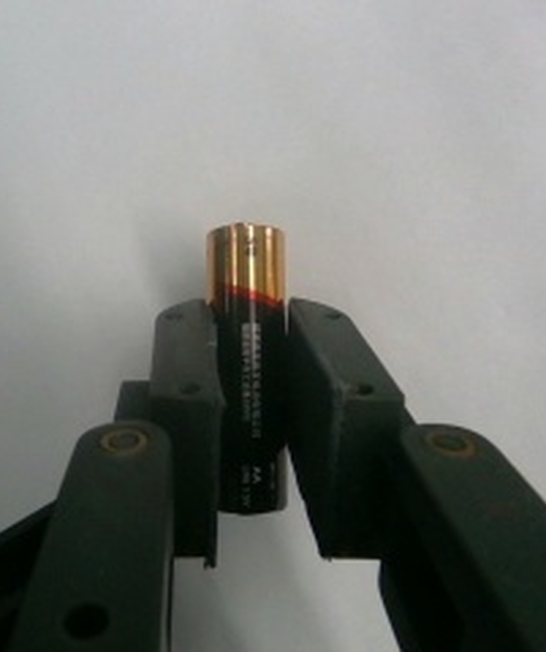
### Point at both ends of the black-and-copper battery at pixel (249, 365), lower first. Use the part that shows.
(253, 512) and (245, 223)

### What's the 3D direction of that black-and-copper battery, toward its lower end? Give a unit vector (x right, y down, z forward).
x=0.03, y=1.00, z=-0.08

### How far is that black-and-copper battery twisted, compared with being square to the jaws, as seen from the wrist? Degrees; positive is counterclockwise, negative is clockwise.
2

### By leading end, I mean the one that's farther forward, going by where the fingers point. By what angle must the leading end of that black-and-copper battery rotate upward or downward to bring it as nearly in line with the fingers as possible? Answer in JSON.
{"turn": "down", "degrees": 67}

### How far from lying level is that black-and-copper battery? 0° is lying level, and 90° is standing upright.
6°

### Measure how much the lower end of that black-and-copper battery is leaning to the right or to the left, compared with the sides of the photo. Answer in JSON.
{"direction": "right", "degrees": 2}

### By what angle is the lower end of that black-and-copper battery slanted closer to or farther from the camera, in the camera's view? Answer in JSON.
{"direction": "closer", "degrees": 1}

